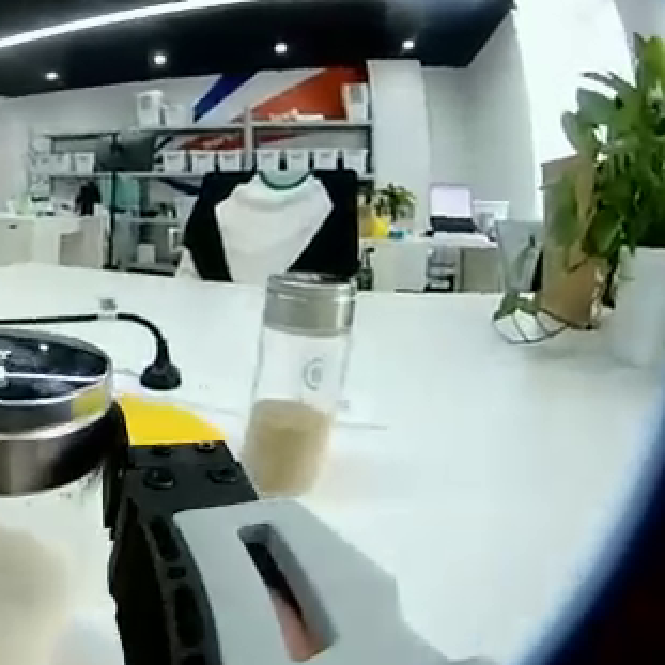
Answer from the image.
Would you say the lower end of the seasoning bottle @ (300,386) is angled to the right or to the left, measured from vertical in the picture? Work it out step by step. Ends: lower (272,495); upper (314,274)
Result: To the left
